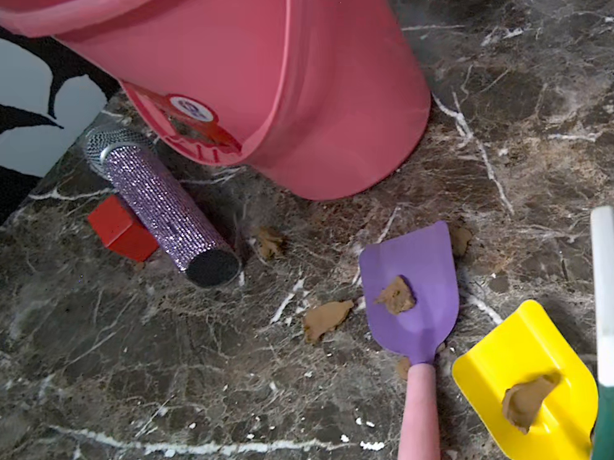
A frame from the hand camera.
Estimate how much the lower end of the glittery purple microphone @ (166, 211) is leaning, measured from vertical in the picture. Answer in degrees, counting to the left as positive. -39
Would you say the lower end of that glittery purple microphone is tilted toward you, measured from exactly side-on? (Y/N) Y
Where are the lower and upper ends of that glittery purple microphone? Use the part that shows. (225, 283) and (95, 125)
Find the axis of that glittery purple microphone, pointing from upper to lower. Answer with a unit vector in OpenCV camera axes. x=0.43, y=0.48, z=-0.77
